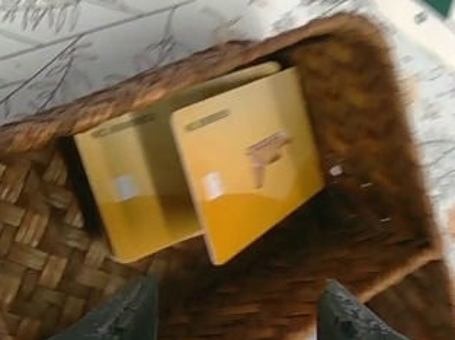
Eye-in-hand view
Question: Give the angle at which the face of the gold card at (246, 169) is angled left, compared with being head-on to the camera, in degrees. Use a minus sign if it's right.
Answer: -55

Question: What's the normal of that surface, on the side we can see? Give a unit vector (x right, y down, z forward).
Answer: x=0.80, y=-0.10, z=-0.59

